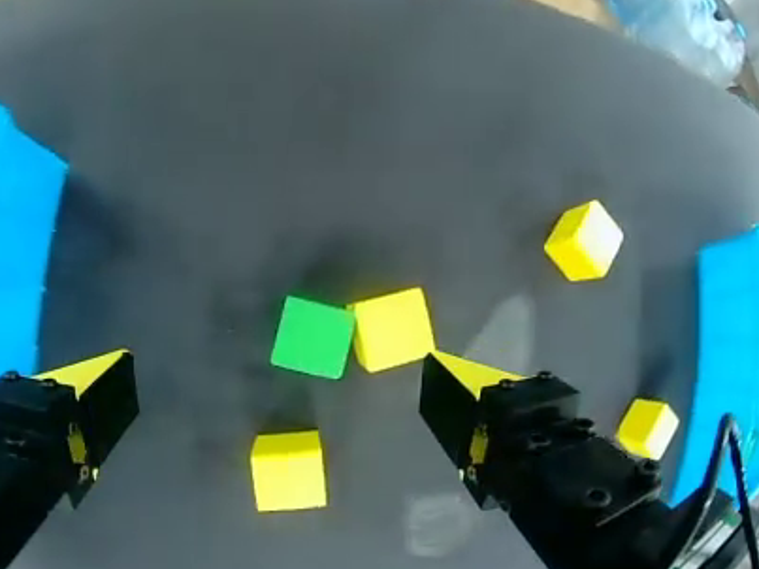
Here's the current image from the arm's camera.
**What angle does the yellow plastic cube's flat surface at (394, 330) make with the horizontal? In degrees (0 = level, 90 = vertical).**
3 degrees

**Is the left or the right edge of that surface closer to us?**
the left edge

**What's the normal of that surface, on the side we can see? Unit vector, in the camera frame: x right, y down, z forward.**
x=0.20, y=-0.01, z=-0.98

